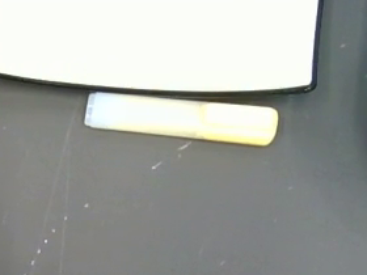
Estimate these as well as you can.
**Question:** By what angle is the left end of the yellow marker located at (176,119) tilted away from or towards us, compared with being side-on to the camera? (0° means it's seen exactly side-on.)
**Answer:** towards us by 3°

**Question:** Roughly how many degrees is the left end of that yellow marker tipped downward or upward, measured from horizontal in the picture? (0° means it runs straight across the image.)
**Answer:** upward by 6°

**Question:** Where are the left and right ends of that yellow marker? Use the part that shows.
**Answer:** (85,109) and (277,129)

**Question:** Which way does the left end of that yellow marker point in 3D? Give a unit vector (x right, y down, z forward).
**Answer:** (-0.98, -0.17, -0.07)

